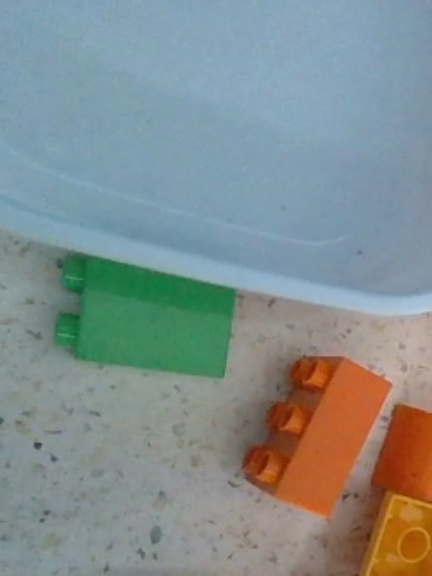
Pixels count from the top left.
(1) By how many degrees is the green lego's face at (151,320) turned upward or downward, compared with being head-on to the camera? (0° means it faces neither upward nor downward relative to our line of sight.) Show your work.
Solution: Normal (right, down, forward): x=0.19, y=-0.04, z=-0.98
Result: 0°
